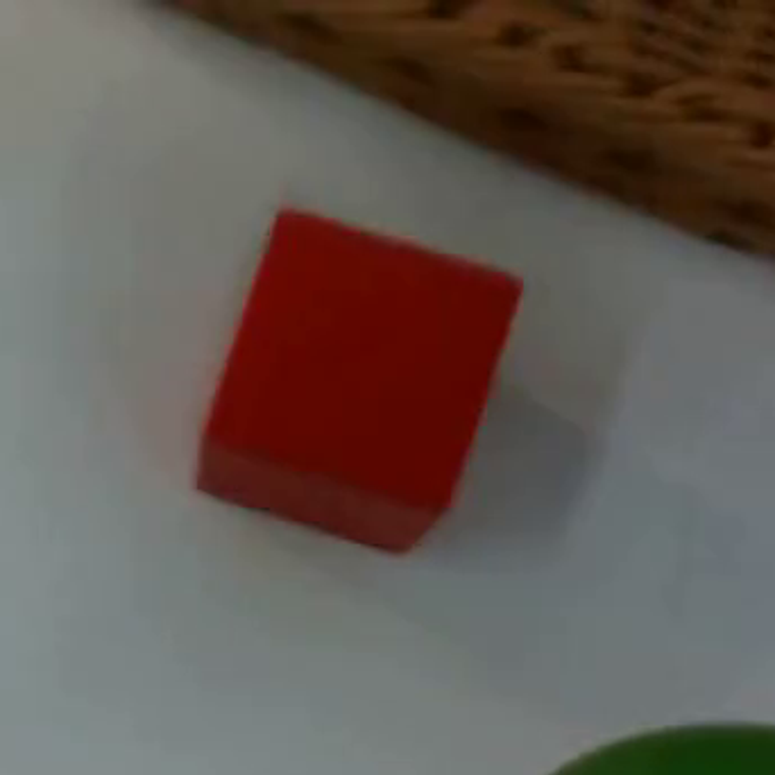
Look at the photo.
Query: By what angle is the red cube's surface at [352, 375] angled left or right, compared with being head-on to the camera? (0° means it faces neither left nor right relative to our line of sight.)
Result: Right by 7 deg
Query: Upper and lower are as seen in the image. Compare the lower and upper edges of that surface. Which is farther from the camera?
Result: Upper
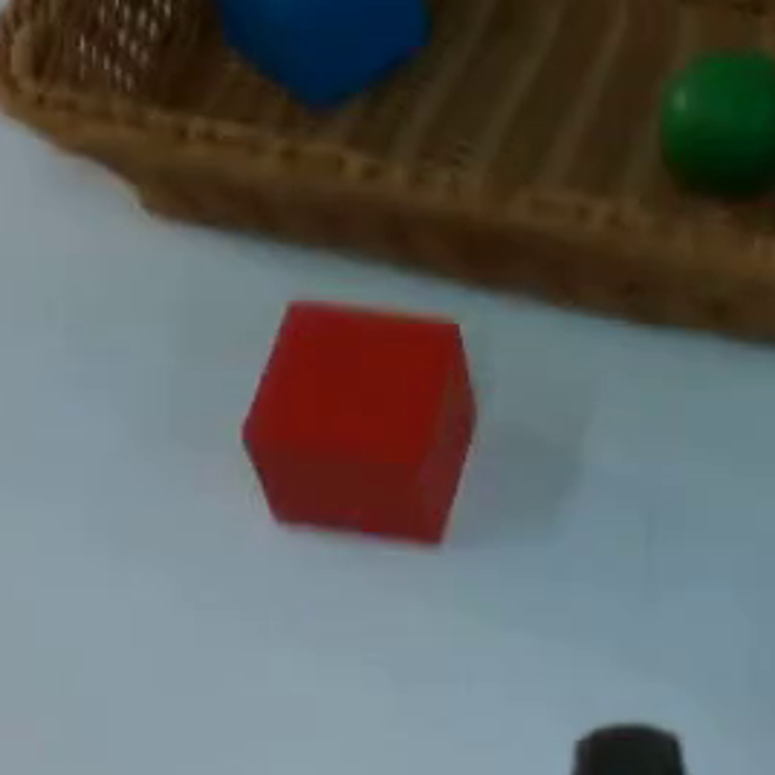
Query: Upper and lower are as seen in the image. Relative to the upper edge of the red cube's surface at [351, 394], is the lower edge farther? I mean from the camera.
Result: No
